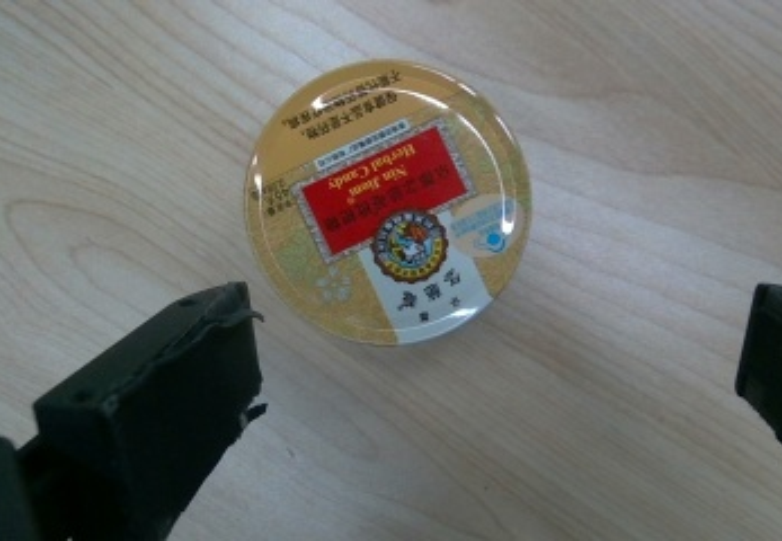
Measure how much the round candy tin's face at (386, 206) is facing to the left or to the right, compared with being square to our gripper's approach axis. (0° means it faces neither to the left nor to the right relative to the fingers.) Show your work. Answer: Normal (right, down, forward): [-0.09, 0.01, -1.00]
Fingers: [0.12, -0.31, 0.94]
Result: right by 2°
